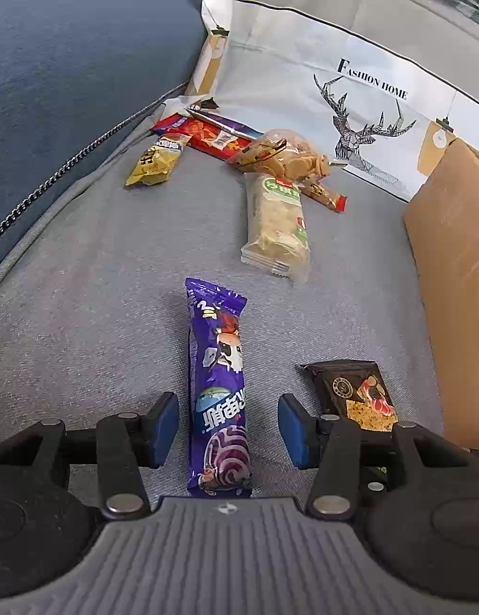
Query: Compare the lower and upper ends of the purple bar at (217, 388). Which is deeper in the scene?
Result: the upper end
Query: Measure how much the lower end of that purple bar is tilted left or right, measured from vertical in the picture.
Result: 0°
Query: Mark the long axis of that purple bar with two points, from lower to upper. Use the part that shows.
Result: (217, 499) and (217, 277)
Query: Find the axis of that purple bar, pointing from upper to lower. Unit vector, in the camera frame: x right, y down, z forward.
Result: x=0.03, y=0.79, z=-0.61
